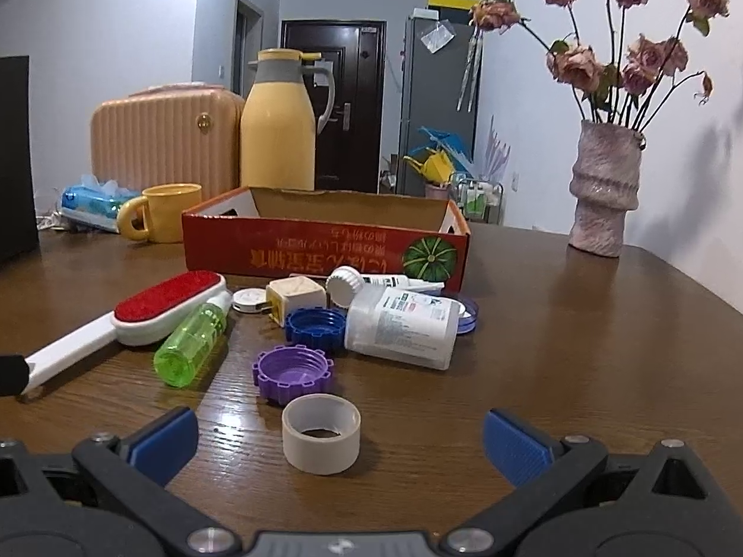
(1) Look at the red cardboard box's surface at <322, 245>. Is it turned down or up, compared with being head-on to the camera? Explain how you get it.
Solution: Normal (right, down, forward): (-0.09, 0.38, -0.92)
Result: Down.
